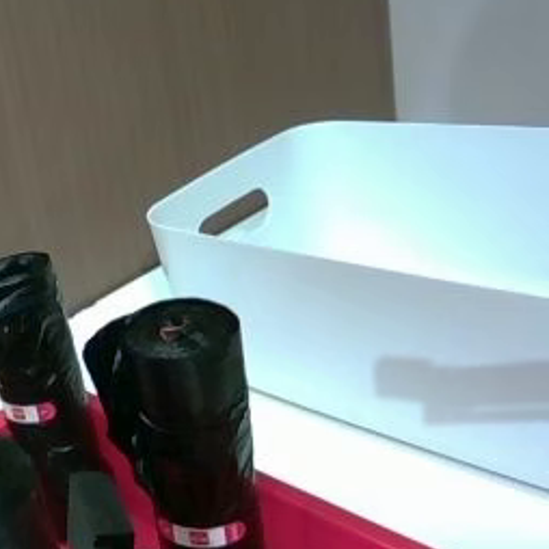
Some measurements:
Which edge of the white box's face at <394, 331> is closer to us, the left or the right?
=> right
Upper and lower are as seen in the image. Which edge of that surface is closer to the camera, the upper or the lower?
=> upper
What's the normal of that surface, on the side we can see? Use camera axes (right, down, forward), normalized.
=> [-0.58, 0.49, -0.64]
